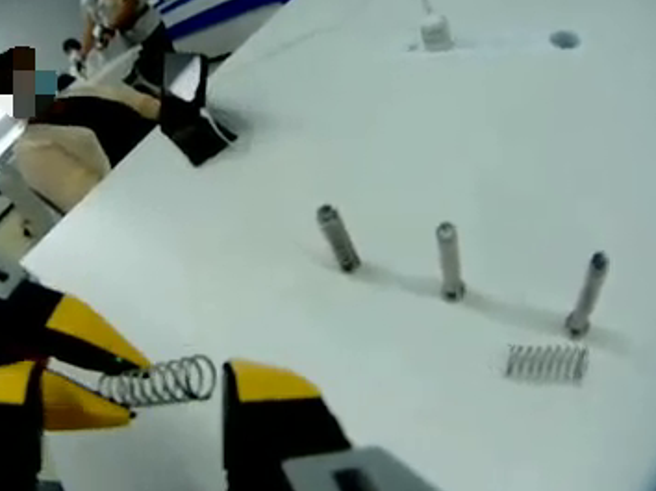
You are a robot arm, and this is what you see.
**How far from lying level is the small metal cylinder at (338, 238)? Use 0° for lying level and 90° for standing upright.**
89°.

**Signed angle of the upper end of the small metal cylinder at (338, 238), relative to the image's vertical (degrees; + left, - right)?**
25

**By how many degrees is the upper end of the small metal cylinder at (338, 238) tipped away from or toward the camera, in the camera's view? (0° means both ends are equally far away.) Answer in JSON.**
{"direction": "toward", "degrees": 45}

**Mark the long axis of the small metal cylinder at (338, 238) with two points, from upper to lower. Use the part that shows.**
(322, 205) and (352, 270)

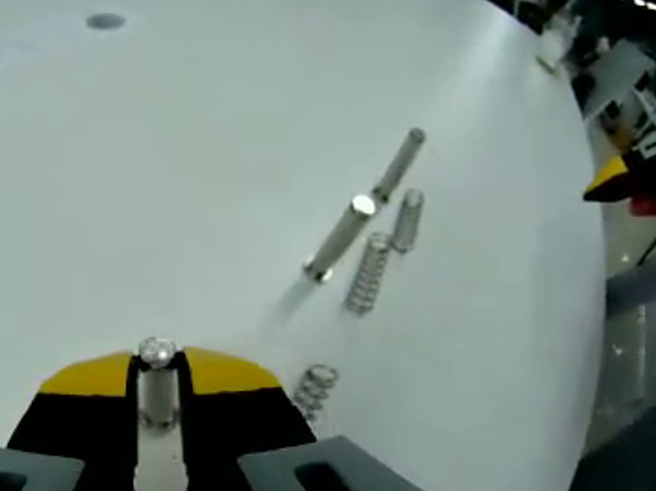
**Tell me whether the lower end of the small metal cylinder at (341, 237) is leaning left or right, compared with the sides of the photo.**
Left.

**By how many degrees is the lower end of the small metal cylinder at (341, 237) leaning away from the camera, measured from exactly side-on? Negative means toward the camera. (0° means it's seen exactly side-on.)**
45

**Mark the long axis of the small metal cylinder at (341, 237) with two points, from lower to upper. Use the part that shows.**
(310, 277) and (369, 197)

